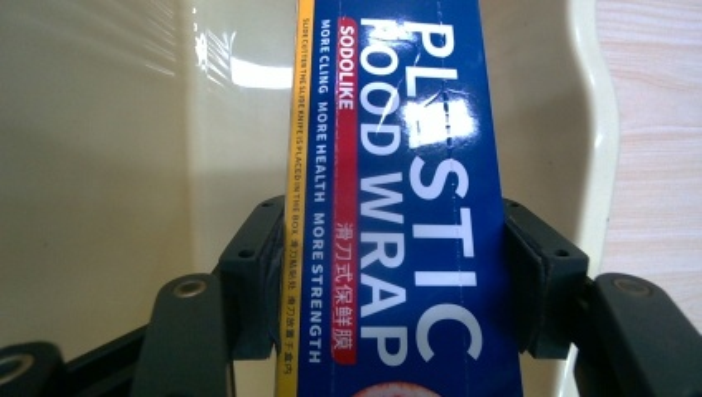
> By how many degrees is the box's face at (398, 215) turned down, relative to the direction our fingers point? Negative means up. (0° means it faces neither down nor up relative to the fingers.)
-32
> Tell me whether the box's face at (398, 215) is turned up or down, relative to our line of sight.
Up.
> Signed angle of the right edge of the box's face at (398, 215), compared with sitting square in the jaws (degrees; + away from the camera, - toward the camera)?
3
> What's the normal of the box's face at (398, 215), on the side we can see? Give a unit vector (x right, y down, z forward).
[0.05, -0.24, -0.97]
